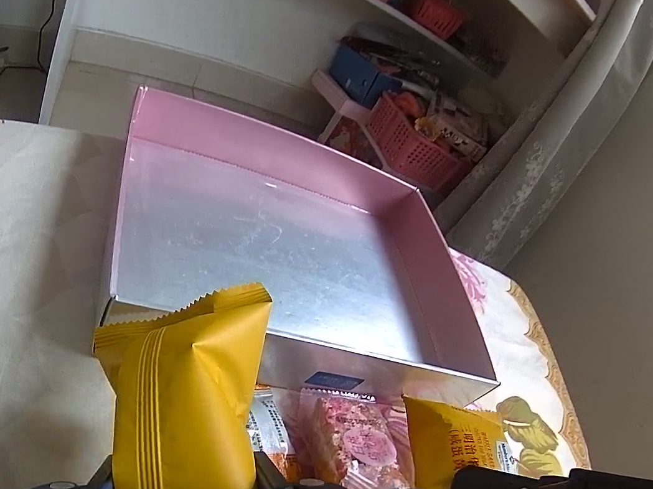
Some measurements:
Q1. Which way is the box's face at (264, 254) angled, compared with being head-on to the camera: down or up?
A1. up

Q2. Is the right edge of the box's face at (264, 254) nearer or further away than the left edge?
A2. further away

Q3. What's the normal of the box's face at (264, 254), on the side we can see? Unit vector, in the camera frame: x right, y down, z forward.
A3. (0.54, -0.65, -0.54)

